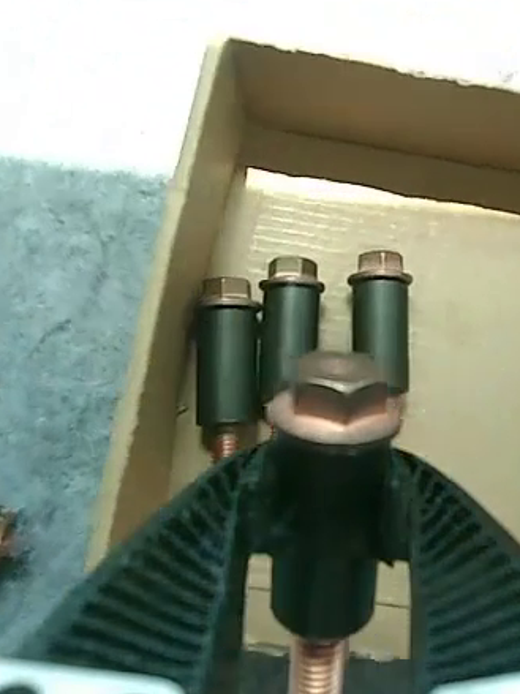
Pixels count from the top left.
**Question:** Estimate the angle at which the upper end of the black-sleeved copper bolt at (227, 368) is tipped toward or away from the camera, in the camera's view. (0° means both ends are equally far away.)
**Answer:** 4° away

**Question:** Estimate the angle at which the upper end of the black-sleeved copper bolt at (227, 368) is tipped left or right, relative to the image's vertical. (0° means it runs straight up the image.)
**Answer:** 1° right

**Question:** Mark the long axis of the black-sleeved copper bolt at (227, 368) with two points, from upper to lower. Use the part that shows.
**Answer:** (229, 277) and (224, 460)

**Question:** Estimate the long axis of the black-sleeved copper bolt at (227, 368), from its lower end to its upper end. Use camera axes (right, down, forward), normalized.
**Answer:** x=0.02, y=-0.99, z=0.10

